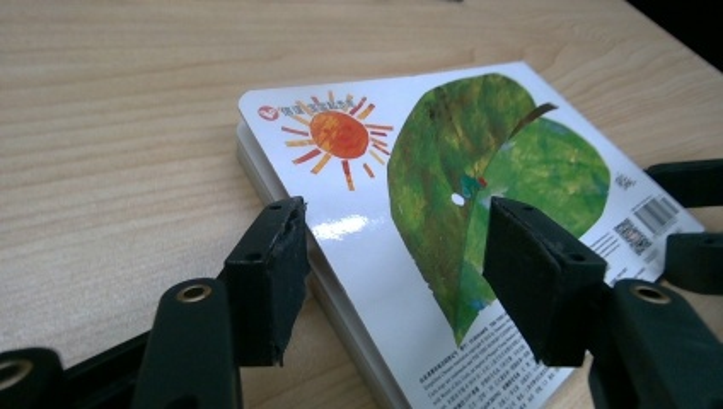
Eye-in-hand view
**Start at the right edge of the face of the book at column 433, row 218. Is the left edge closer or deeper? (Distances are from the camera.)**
Closer.

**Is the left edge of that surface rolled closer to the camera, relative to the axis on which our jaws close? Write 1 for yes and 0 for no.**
1

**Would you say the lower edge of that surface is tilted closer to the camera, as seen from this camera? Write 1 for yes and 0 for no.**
1

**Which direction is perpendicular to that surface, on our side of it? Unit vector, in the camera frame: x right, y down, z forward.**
x=0.29, y=-0.55, z=-0.78

